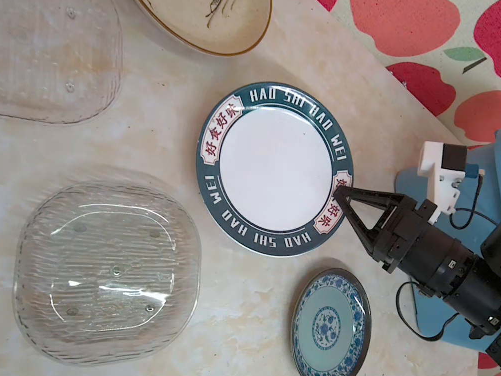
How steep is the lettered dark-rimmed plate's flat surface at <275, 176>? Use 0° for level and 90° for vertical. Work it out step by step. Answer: Normal (right, down, forward): (0.15, -0.18, -0.97)
Up: (0.52, -0.16, -0.84)
Result: 23 degrees
